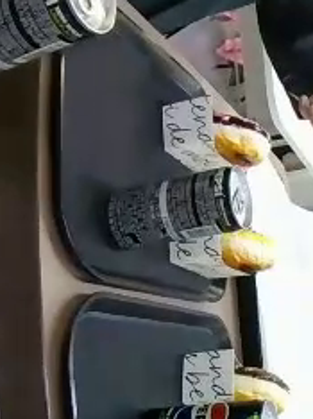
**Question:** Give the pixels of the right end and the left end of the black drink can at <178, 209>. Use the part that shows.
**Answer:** <251, 199> and <106, 221>

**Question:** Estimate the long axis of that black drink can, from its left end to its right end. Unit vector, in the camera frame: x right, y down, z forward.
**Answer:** [0.88, -0.14, -0.45]

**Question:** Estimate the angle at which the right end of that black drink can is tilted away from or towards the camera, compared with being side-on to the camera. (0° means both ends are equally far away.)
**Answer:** 25 deg towards

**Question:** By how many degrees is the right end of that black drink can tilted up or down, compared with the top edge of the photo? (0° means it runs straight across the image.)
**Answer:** 9 deg up

